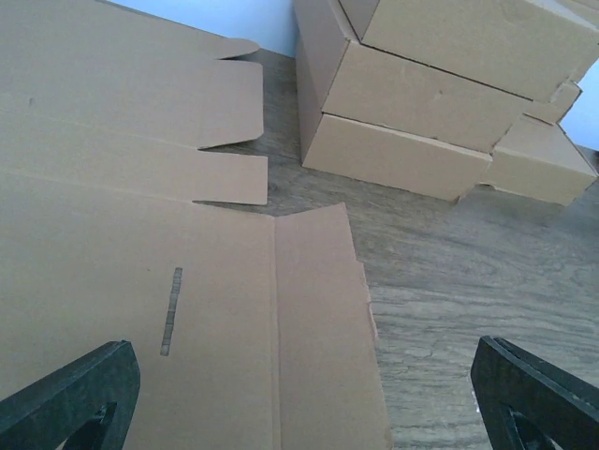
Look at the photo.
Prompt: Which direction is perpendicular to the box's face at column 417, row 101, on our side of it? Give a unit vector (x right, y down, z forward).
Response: [0.08, 0.77, -0.64]

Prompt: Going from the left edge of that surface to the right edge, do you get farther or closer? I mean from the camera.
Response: Farther

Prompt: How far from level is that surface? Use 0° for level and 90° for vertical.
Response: 89 deg

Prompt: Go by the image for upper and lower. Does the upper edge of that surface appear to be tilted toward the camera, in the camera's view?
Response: Yep

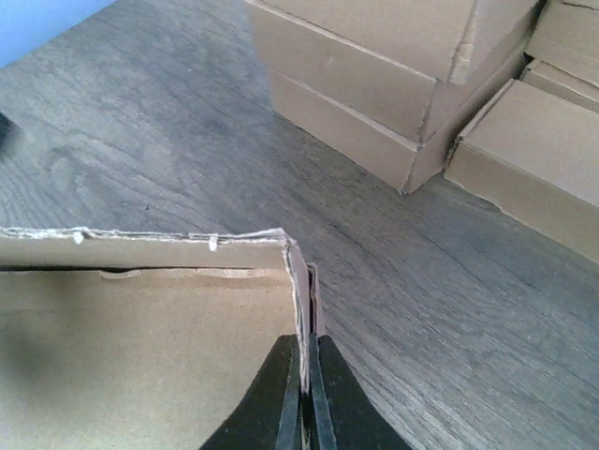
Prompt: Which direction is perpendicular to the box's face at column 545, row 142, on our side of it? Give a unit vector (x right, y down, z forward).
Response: [-0.11, -0.48, -0.87]

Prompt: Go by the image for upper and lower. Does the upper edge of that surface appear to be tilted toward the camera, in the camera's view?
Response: Nope

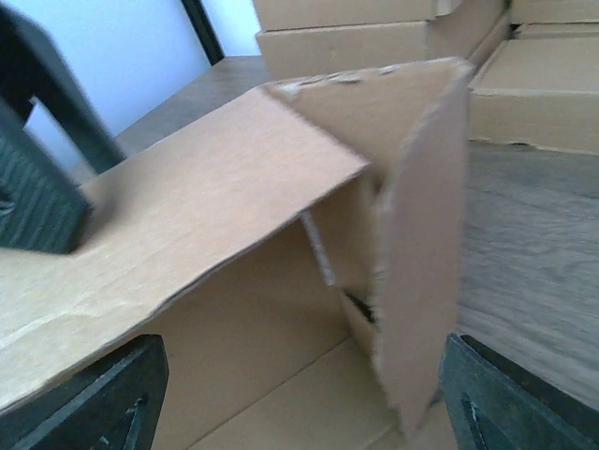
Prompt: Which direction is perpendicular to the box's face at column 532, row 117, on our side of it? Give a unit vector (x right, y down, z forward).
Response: [-0.61, 0.63, -0.48]

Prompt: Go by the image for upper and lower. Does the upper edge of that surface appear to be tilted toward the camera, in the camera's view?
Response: Yep

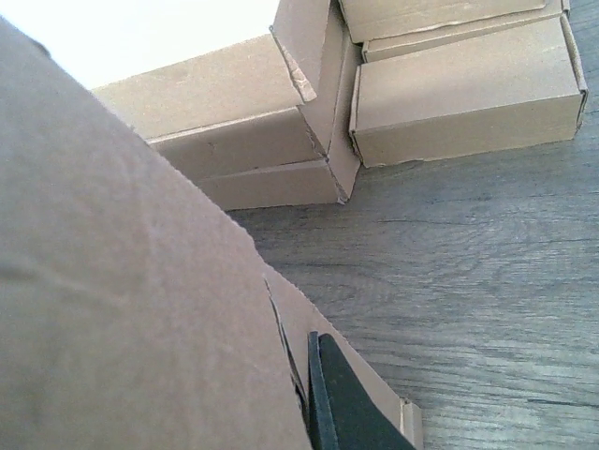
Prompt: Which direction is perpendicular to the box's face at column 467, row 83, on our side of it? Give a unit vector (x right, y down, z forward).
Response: [-0.39, -0.45, -0.80]

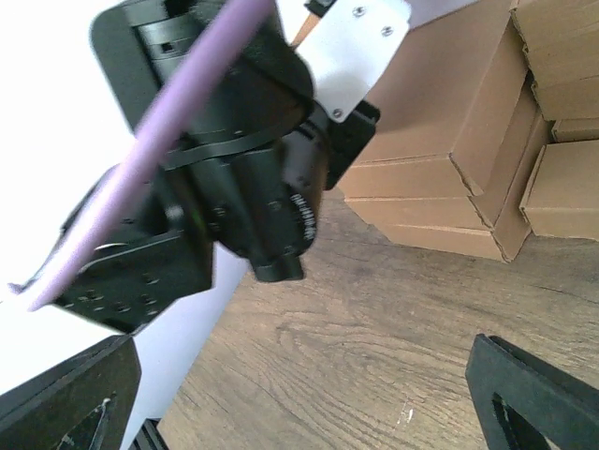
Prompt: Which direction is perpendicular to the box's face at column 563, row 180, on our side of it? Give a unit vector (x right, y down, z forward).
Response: [-0.66, -0.52, -0.54]

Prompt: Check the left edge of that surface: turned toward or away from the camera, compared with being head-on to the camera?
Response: Away from the camera

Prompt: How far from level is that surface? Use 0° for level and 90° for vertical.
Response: 1 deg

